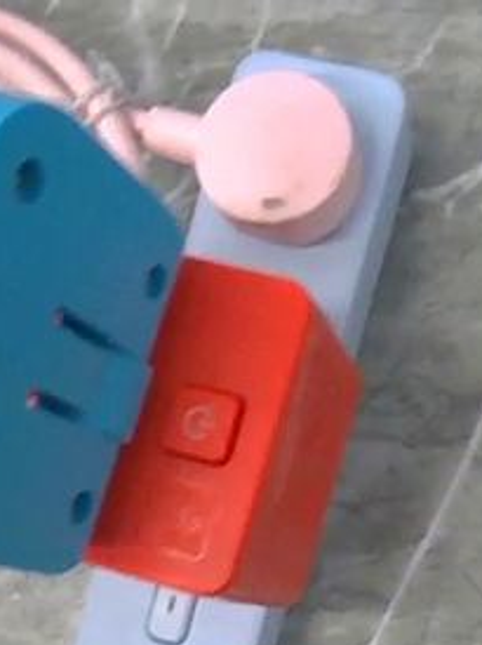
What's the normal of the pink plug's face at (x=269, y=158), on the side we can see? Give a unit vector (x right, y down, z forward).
(-0.27, -0.25, -0.93)
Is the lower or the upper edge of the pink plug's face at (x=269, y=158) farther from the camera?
The upper edge
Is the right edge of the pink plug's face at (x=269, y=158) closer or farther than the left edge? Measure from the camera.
Closer
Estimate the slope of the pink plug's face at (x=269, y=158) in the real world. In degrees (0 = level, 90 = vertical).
2 degrees
